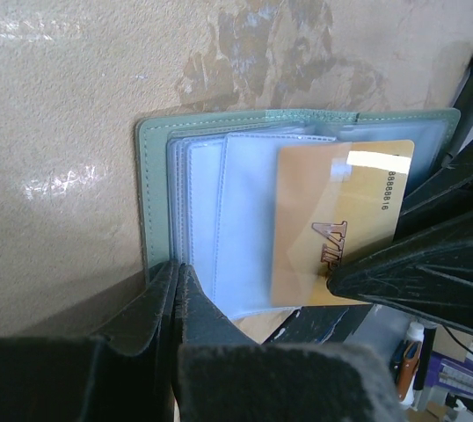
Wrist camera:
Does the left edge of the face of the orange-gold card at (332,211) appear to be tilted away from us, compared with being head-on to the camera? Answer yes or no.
No.
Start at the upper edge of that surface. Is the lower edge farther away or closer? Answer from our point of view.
Farther away.
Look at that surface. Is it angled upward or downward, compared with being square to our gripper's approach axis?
Up.
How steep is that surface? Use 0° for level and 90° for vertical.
47 degrees.
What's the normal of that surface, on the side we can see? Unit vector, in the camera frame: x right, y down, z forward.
x=0.07, y=0.43, z=-0.90
